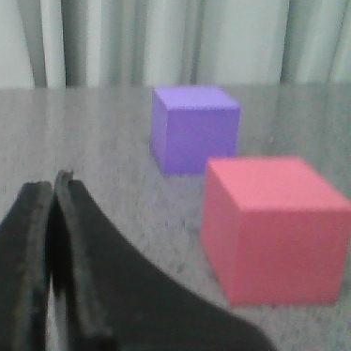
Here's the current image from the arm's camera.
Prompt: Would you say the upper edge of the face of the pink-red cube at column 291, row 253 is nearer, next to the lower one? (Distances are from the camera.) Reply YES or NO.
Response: YES

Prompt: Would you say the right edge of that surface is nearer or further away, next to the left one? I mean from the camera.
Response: Further away.

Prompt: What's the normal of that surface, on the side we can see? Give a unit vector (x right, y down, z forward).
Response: (0.23, 0.42, -0.88)

